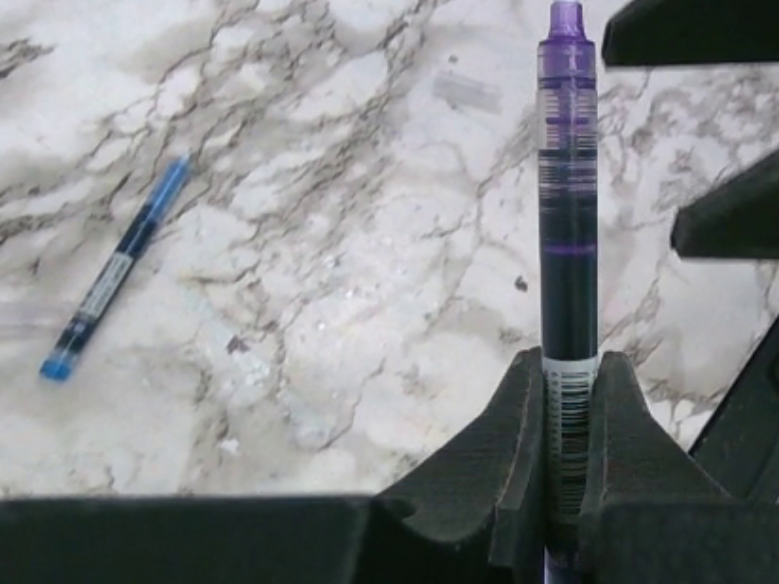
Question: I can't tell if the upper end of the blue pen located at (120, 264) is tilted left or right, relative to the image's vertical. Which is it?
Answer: right

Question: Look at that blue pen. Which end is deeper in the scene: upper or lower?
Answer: upper

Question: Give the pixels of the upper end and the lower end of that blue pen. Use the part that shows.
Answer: (185, 159) and (48, 378)

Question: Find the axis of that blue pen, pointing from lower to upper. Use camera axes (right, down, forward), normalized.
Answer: x=0.30, y=-0.84, z=0.45

